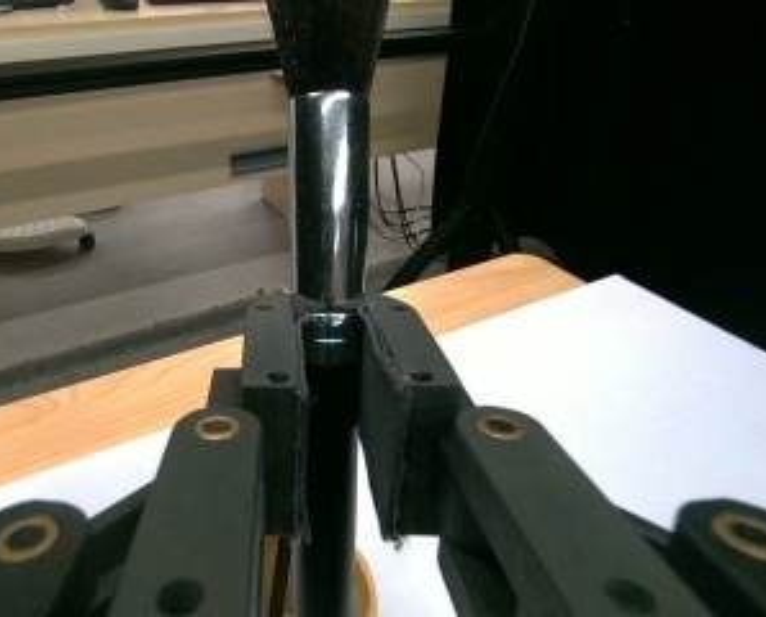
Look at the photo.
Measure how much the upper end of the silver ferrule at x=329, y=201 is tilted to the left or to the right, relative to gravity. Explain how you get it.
Ends: upper x=329, y=91; lower x=329, y=304
Axis, lower to upper (right, down, forward): (0.01, -0.99, -0.11)
Up: (0.06, -0.84, -0.54)
Result: 1° left.
